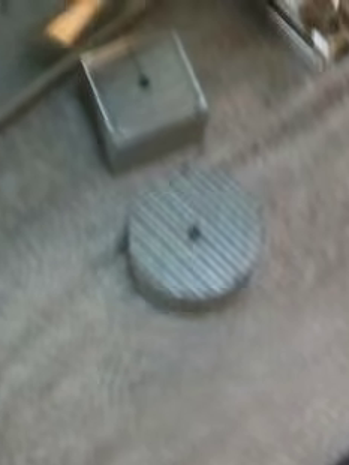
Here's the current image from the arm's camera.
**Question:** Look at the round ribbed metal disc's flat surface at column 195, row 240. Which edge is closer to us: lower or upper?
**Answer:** the lower edge

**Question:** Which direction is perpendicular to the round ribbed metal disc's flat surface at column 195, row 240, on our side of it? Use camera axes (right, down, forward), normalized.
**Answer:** x=-0.01, y=-0.37, z=-0.93

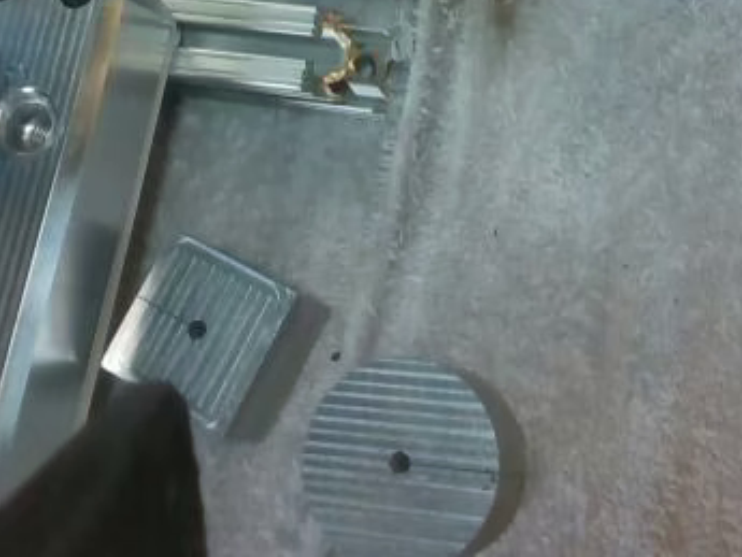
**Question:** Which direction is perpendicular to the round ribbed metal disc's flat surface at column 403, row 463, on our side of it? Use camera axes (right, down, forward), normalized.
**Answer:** x=-0.32, y=-0.10, z=-0.94

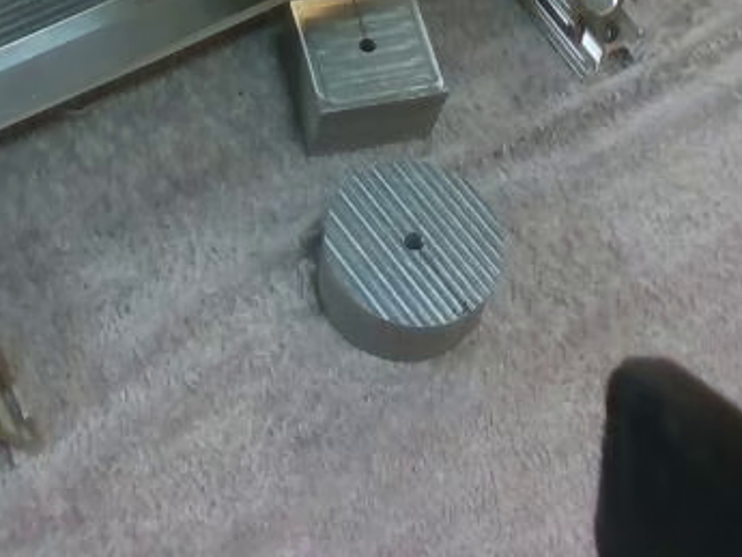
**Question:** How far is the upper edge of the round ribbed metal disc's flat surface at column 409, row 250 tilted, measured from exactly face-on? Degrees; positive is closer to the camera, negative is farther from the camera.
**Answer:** -22

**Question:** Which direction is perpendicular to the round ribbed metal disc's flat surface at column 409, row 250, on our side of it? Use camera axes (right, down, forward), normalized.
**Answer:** x=0.10, y=-0.34, z=-0.93

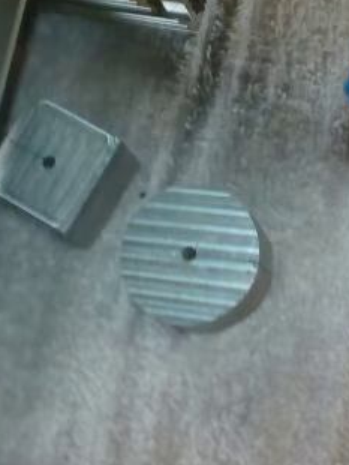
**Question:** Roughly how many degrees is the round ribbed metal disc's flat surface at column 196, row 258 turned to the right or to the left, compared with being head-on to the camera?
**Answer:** 13 degrees to the left

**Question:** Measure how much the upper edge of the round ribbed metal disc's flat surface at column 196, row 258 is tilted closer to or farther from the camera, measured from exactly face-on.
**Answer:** 8 degrees farther from the camera

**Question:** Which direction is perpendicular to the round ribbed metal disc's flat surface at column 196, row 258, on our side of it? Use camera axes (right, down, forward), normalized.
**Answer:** x=-0.25, y=-0.16, z=-0.96

